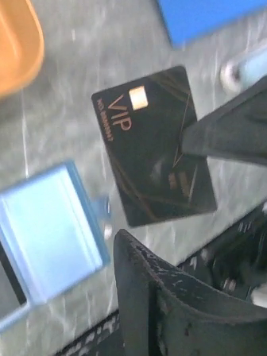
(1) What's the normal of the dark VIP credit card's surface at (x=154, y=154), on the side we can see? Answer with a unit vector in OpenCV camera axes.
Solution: (-0.11, 0.14, -0.98)
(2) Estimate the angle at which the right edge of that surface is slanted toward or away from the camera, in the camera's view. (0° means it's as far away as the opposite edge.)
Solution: Toward by 3°
